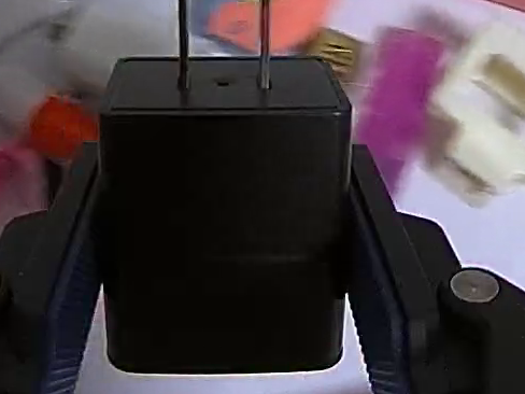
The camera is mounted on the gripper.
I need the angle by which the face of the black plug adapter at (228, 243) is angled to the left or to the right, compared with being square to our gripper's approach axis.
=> 3 degrees left
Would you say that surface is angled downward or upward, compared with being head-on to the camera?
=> Down
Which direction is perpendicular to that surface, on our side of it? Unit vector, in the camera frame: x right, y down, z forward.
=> (0.02, 0.44, -0.90)
